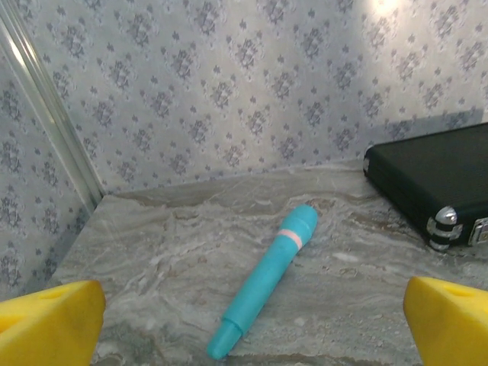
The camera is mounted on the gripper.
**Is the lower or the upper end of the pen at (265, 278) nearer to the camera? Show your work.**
Ends: lower (212, 357); upper (312, 207)
Axis, upper to lower (right, down, forward): [-0.55, 0.57, -0.62]
Result: Lower

